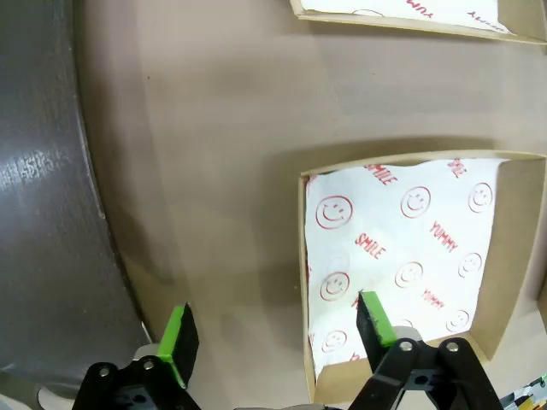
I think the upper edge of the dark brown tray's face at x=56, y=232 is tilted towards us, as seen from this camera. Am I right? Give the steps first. Normal (right, down, forward): x=0.02, y=0.32, z=-0.95
Result: Yes.
